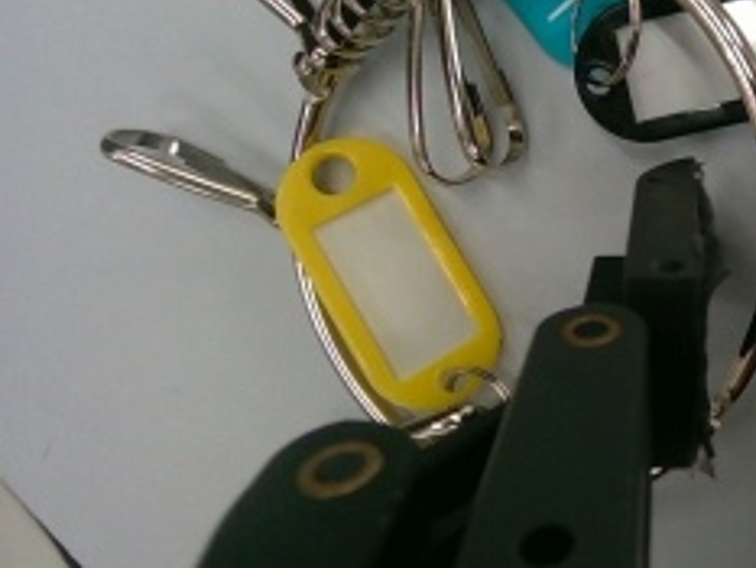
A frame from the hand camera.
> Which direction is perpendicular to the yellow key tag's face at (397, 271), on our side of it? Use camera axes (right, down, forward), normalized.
x=-0.22, y=-0.02, z=-0.98
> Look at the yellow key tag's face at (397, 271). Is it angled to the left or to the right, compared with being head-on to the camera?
To the left.
